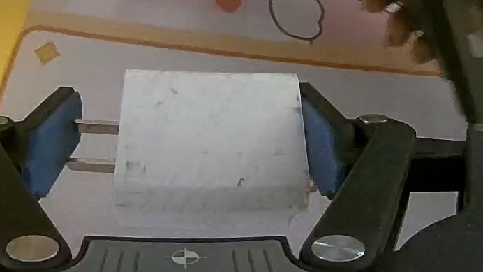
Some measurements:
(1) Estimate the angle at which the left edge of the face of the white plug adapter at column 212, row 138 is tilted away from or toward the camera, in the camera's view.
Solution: 3 degrees toward the camera.
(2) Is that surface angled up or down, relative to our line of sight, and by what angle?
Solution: 18 degrees up.
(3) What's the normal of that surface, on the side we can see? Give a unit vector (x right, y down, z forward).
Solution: (0.10, -0.32, -0.94)
